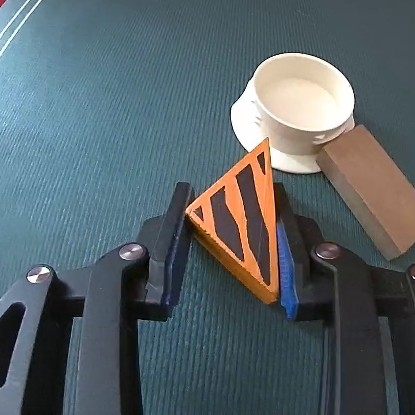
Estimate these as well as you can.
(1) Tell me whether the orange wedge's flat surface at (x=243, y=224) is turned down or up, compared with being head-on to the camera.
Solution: Up.
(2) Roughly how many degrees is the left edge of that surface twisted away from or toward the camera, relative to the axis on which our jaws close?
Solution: Toward the camera by 2 deg.
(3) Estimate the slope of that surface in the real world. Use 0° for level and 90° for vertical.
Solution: 1 deg.
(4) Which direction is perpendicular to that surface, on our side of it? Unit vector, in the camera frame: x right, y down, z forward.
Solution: x=-0.02, y=-0.35, z=-0.94
